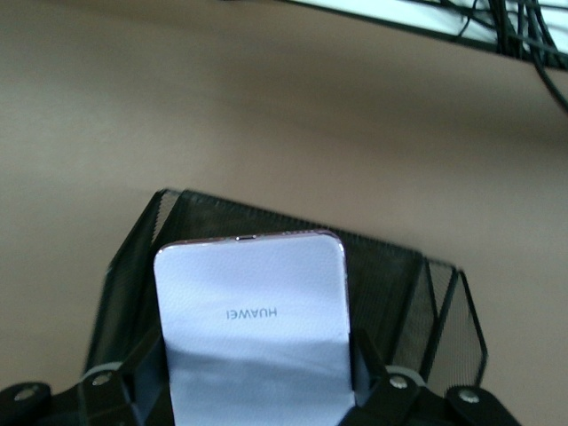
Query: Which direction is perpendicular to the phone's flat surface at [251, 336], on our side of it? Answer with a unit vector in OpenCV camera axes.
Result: [-0.06, 0.06, -1.00]
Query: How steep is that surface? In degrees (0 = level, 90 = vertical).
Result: 7 deg
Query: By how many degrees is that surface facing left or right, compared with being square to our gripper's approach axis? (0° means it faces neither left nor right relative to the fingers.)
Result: 3 deg left
